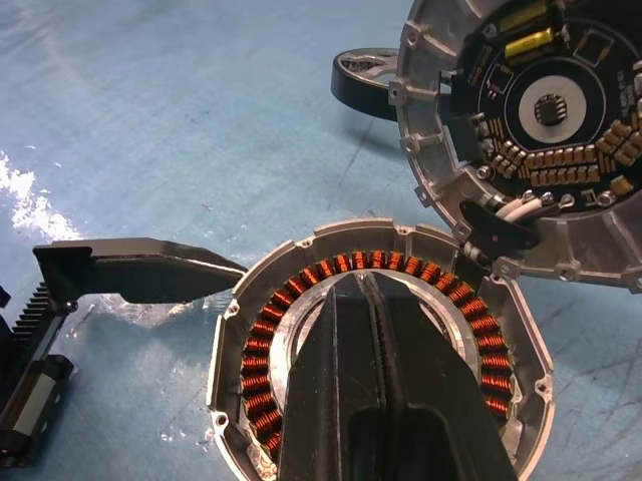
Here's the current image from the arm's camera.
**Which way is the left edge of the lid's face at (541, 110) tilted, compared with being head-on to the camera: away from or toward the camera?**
Away.

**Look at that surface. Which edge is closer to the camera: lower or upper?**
Upper.

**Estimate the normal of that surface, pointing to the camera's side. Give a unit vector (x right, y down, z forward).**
[-0.76, 0.36, -0.54]

